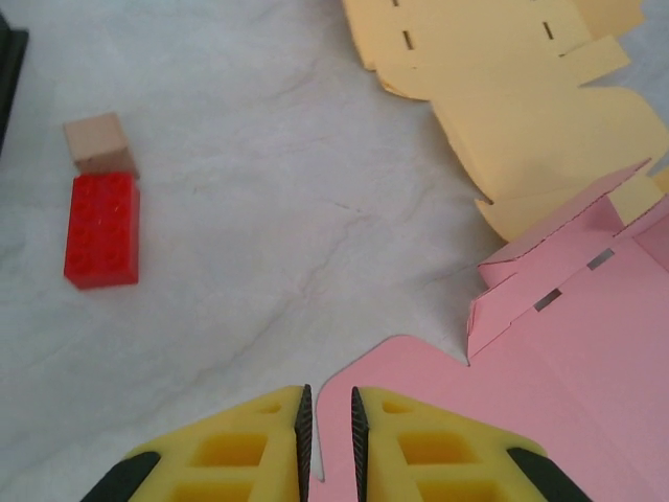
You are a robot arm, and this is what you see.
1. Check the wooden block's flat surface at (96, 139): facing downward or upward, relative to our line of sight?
up
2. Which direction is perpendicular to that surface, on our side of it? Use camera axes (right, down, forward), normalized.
(0.17, -0.44, -0.88)
